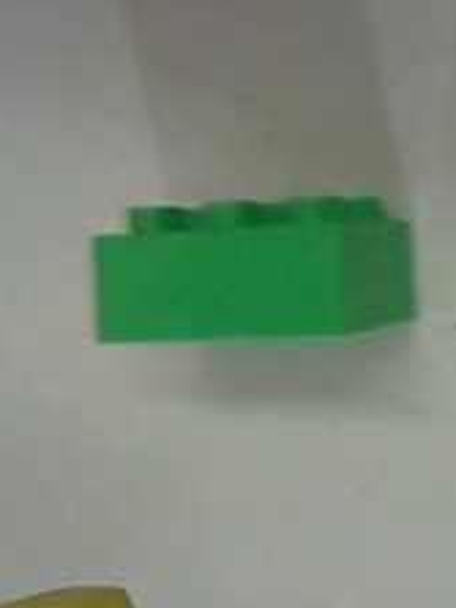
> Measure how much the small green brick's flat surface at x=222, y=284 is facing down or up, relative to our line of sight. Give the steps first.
Normal (right, down, forward): [-0.52, 0.09, -0.85]
Result: down by 5 degrees
